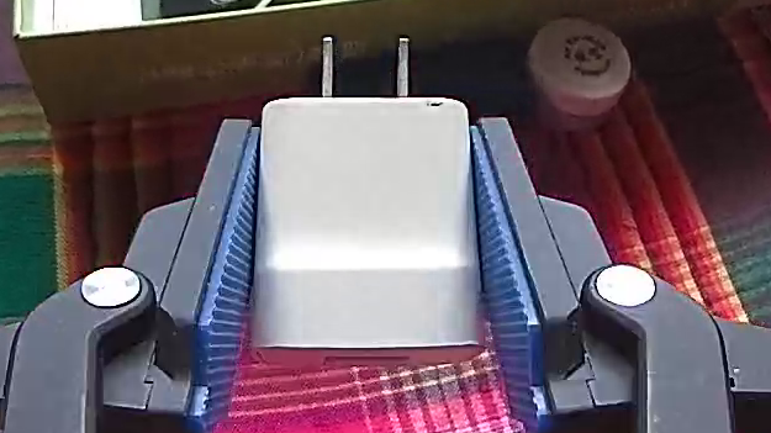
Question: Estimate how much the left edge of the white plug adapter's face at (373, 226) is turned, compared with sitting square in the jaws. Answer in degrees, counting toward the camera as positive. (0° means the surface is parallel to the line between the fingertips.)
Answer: 1

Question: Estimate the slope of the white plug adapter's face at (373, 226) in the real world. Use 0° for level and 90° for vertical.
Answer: 5 degrees

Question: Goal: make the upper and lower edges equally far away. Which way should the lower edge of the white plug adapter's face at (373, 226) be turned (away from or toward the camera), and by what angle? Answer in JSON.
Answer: {"turn": "away", "degrees": 19}

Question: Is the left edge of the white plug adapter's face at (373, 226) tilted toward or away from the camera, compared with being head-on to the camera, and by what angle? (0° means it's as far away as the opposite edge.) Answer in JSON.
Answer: {"direction": "toward", "degrees": 3}

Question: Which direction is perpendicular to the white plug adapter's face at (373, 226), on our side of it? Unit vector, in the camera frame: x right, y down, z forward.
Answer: [0.06, -0.34, -0.94]

